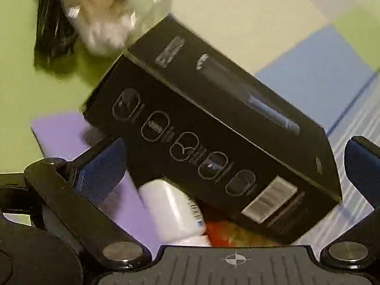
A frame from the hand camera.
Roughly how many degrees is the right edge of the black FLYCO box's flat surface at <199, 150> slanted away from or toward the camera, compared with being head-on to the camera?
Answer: toward the camera by 5 deg
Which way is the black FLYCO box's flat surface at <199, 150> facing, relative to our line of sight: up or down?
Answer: down
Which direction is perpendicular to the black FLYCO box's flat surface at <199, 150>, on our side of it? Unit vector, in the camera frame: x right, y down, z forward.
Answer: [-0.09, 0.46, -0.89]
